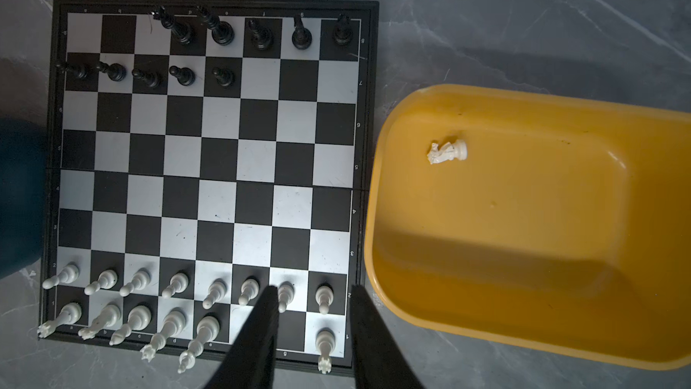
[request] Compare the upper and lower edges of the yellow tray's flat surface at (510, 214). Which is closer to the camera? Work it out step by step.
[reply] Normal (right, down, forward): [0.05, 0.15, -0.99]
Result: The upper edge
